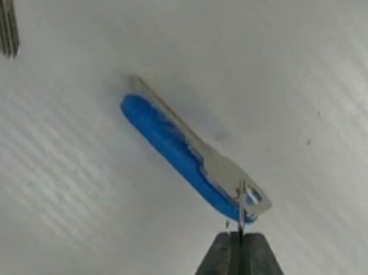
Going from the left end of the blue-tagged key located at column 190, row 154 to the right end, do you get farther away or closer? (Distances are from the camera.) Farther away
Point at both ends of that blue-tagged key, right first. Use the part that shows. column 259, row 217 and column 121, row 89
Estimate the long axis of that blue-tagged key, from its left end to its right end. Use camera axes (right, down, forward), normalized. x=0.72, y=0.68, z=0.14
